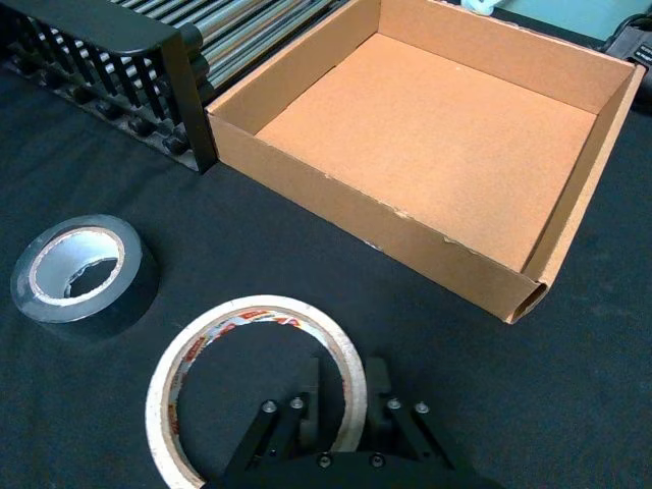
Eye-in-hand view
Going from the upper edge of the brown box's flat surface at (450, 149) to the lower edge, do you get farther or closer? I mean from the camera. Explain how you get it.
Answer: Normal (right, down, forward): x=0.00, y=-0.56, z=-0.83
Result: Closer.
